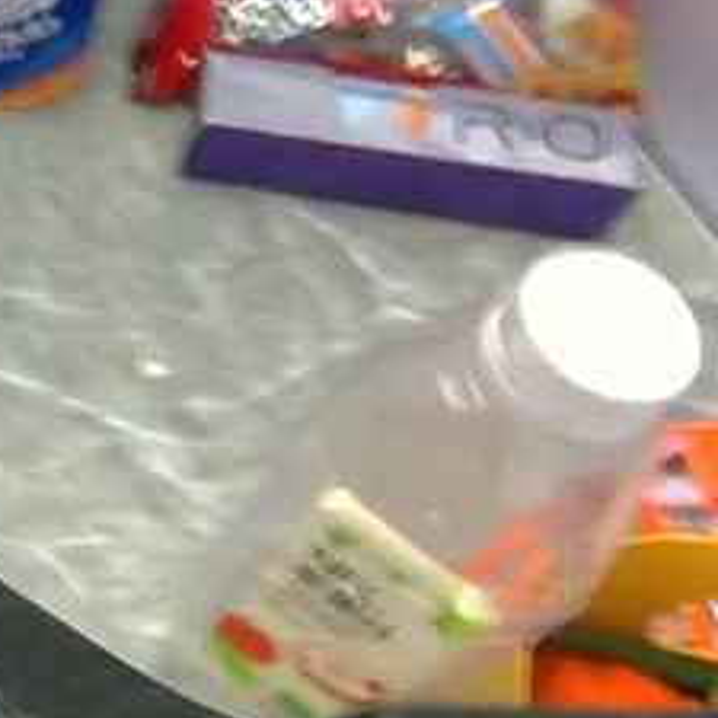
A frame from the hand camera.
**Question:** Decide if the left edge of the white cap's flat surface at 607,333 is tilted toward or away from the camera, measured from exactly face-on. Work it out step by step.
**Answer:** Normal (right, down, forward): [0.44, -0.38, -0.82]
Result: Toward the camera

